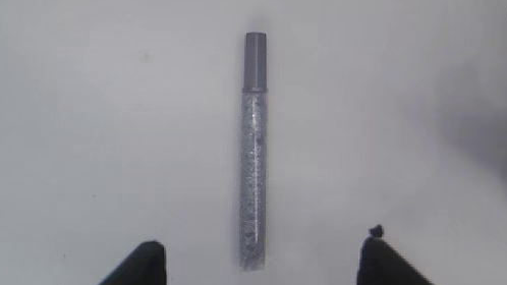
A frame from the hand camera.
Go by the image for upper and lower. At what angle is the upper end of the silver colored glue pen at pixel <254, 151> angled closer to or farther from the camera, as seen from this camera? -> Closer to the camera by 2°
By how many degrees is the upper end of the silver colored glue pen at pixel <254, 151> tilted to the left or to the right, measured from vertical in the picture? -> To the right by 1°
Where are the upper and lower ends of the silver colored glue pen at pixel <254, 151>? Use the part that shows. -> <256, 32> and <252, 270>
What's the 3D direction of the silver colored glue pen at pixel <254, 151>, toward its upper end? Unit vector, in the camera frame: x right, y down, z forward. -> [0.02, -1.00, -0.02]
